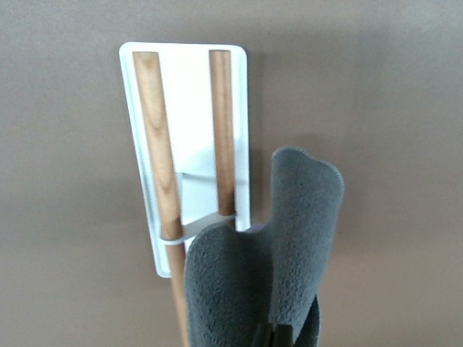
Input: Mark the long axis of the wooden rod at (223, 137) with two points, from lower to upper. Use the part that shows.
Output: (227, 215) and (219, 50)
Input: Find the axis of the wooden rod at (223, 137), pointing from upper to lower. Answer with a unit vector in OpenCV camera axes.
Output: (0.03, 0.93, 0.37)
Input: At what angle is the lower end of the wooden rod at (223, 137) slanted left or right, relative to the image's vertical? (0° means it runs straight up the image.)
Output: 3° right
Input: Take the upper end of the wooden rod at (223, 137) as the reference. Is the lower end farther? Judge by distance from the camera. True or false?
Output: true
